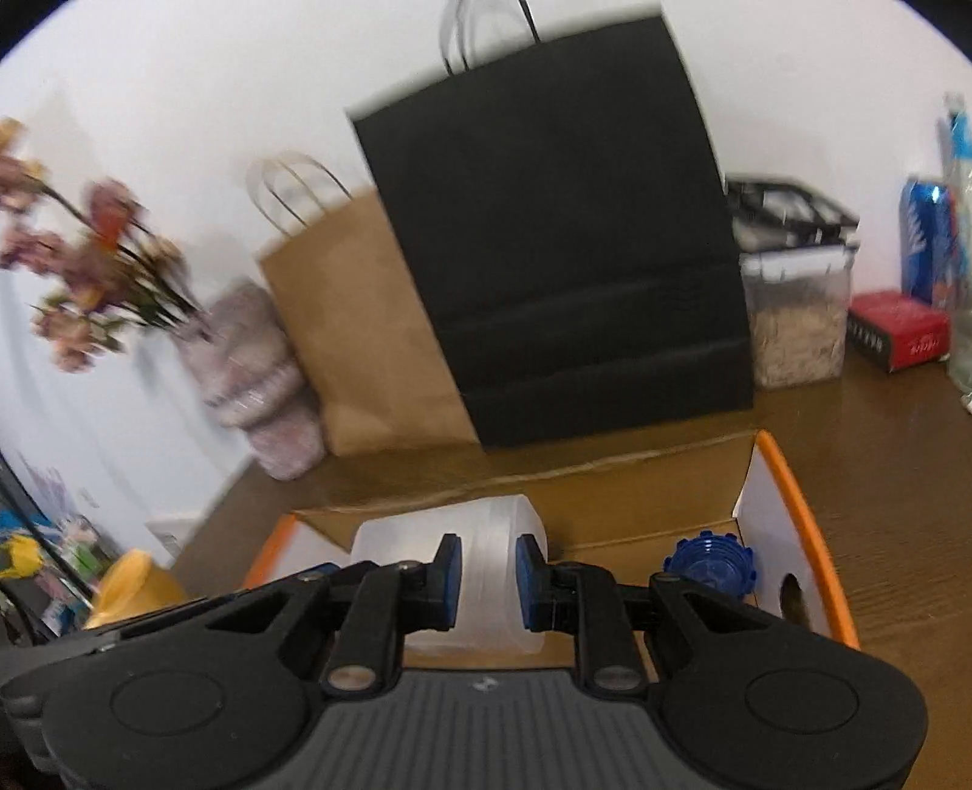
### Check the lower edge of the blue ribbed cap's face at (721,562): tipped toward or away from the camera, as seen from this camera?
Toward the camera

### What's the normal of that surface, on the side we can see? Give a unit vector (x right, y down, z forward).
[-0.32, -0.77, -0.56]

